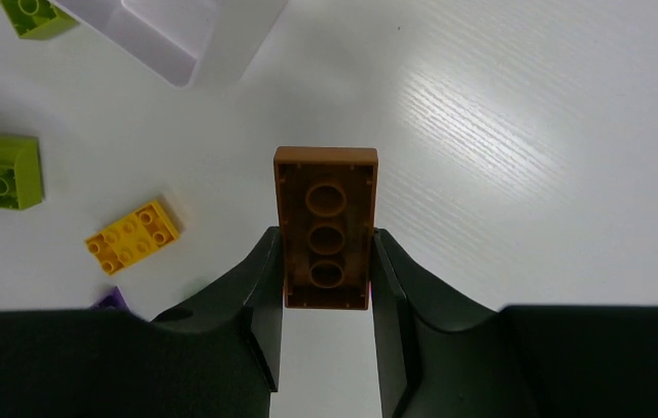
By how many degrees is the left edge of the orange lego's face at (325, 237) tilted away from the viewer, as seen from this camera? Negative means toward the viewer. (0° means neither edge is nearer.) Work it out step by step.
Normal (right, down, forward): x=-0.06, y=0.52, z=-0.85
Result: 5
